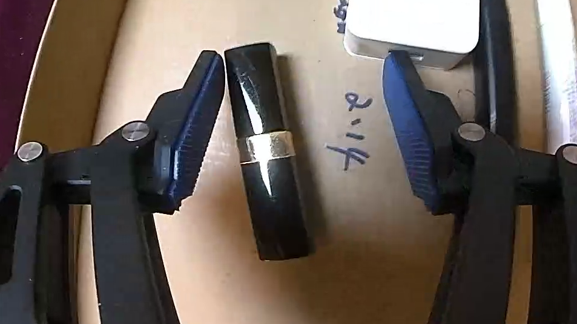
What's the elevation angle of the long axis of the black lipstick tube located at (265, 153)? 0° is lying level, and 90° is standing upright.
2°

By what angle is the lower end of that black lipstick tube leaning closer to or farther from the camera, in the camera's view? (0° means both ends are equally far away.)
1° farther

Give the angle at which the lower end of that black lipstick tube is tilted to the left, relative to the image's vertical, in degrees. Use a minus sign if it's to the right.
-11

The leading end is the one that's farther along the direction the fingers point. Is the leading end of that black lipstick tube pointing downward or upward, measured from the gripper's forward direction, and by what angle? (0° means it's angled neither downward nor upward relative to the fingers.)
48° up

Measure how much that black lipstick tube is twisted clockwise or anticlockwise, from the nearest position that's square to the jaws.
14° anticlockwise

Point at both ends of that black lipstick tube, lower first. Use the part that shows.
(287, 259) and (246, 45)

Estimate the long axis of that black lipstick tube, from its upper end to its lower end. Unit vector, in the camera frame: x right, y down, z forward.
x=0.18, y=0.98, z=0.05

